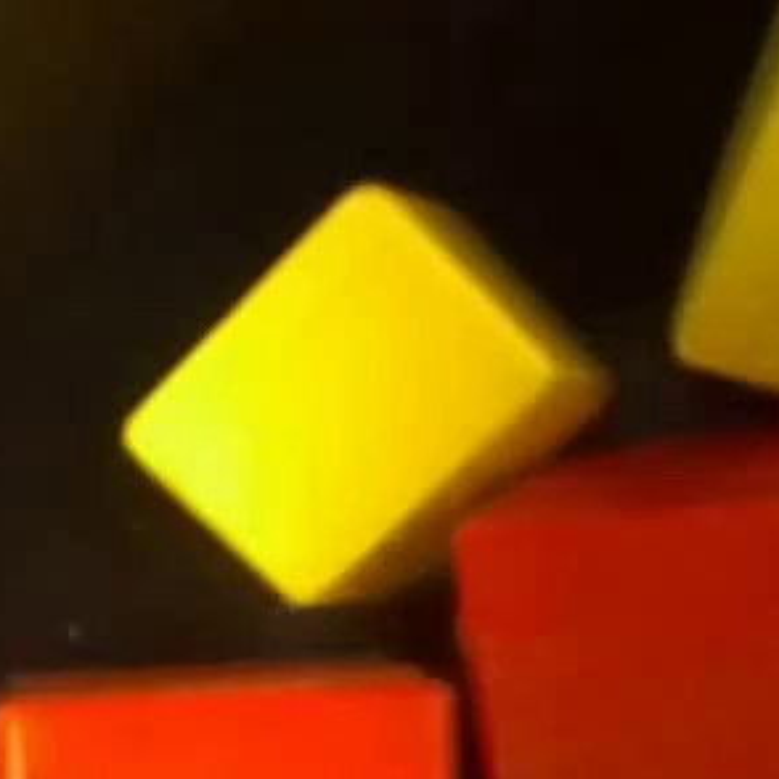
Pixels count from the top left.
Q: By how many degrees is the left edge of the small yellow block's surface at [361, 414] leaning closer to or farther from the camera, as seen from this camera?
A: 6 degrees farther
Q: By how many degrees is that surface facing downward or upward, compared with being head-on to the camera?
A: 5 degrees down
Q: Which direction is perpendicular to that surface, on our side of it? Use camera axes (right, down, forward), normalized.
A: [-0.10, 0.08, -0.99]
